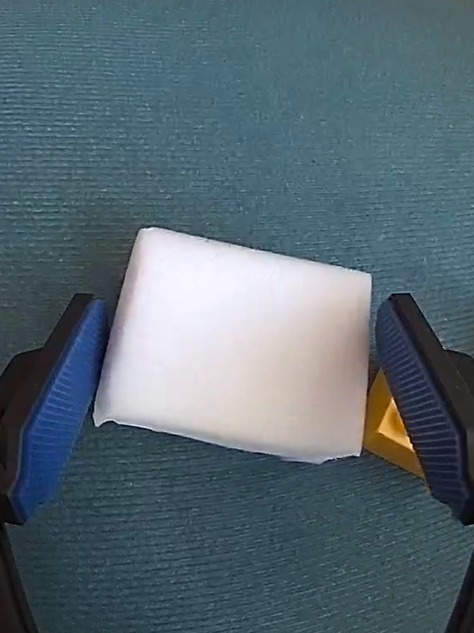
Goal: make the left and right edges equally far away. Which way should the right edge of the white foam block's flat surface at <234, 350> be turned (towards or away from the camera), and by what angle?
turn it towards the camera by 12°
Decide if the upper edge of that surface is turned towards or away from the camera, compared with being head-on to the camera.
away from the camera
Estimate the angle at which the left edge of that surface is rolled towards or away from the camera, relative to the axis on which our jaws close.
towards the camera by 12°
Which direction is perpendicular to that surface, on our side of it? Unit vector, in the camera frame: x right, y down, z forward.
[0.21, -0.25, -0.94]
